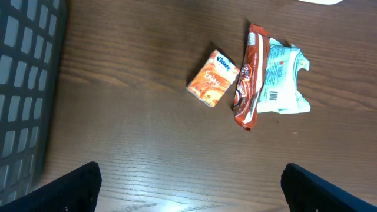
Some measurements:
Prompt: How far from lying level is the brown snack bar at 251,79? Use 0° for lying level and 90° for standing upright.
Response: 6 deg

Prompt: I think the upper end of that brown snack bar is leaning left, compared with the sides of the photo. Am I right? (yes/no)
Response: No

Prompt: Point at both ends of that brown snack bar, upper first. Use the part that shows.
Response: 262,24 and 241,129

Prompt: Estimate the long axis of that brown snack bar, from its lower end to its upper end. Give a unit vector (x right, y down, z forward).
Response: [0.18, -0.98, -0.05]

